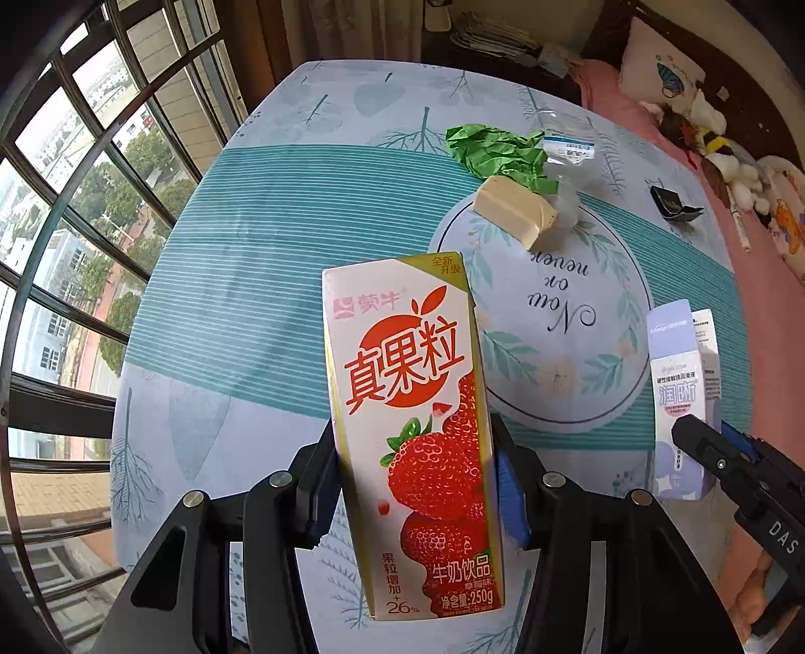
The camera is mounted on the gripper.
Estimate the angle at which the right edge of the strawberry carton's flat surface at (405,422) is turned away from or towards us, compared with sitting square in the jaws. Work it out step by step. Normal (right, down, forward): x=-0.05, y=-0.22, z=-0.97
Line between the fingertips: x=1.00, y=0.01, z=-0.03
Result: 1° towards us
